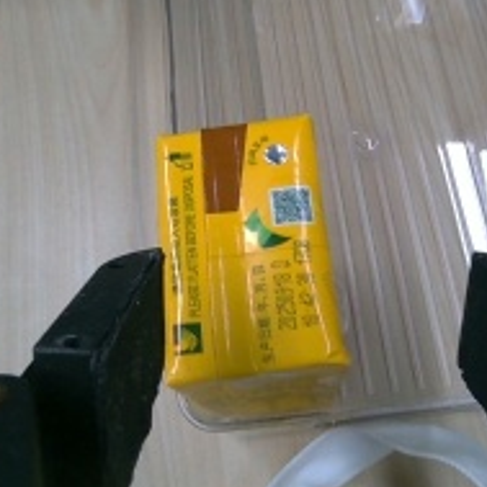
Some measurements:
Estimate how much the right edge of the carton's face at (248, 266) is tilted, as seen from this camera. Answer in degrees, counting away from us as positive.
-7

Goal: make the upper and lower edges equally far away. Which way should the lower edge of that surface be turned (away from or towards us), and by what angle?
Turn it away from us by 19°

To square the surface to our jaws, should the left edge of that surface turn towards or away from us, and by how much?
Turn it towards us by 6°

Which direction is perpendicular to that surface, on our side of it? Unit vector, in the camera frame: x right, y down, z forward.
[-0.12, -0.36, -0.92]

